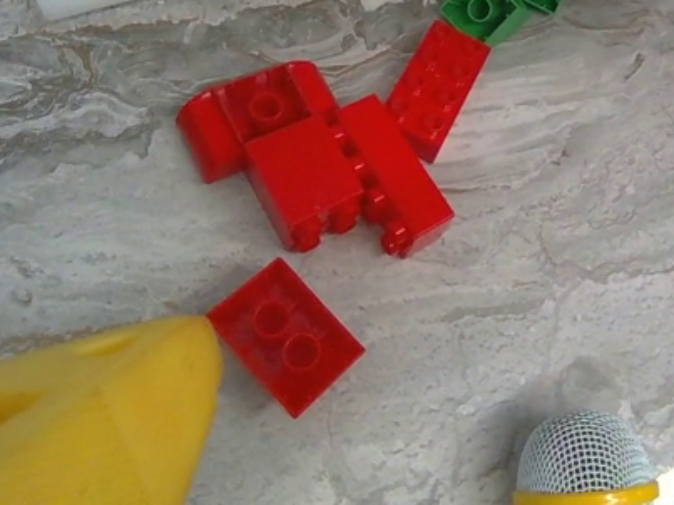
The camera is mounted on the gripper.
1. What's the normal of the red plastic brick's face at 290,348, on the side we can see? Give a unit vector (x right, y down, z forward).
(-0.01, -0.31, -0.95)
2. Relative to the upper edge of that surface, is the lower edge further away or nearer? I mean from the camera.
nearer
